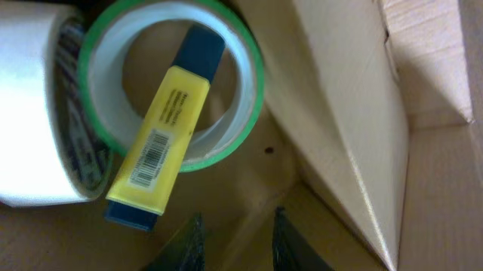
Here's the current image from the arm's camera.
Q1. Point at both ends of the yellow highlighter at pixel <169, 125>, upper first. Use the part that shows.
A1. <210, 30> and <126, 225>

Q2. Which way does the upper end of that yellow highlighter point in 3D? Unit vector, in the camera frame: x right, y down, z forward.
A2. (0.26, -0.88, 0.39)

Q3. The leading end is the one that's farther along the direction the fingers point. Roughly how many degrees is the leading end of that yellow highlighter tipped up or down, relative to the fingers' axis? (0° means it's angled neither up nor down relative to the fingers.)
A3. up by 41°

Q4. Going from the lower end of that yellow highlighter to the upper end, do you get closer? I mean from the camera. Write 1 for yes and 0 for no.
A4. 0

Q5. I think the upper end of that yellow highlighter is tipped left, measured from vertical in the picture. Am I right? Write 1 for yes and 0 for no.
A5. 0

